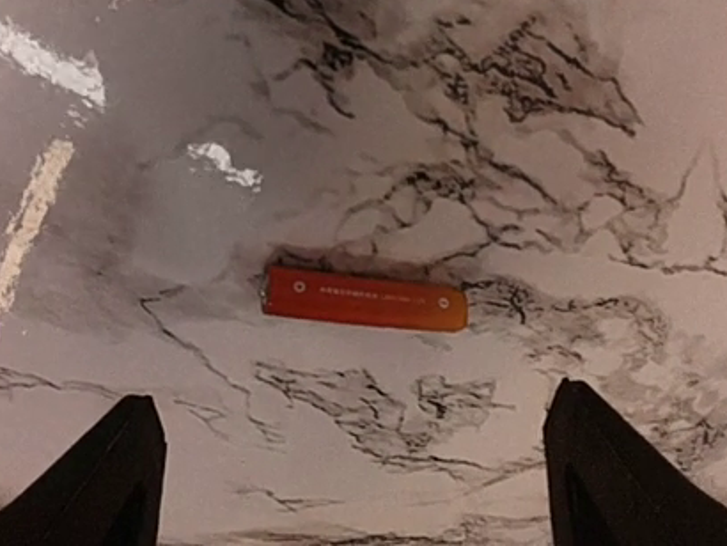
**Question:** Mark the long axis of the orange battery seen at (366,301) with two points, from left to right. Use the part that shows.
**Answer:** (265,288) and (468,311)

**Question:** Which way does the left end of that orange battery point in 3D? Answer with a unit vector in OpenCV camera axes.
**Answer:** [-0.95, -0.12, -0.30]

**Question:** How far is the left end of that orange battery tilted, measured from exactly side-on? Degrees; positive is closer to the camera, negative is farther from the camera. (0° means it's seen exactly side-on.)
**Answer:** 19

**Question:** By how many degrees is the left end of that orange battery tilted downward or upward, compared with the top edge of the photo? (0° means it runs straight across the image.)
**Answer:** up by 6°

